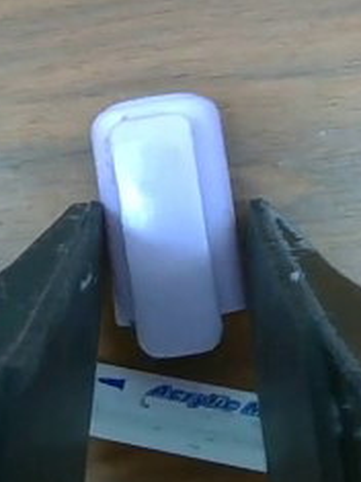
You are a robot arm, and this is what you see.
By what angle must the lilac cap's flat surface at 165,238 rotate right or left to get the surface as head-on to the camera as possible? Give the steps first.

Normal (right, down, forward): [0.04, 0.14, -0.99]
Result: Turn it 1° left.

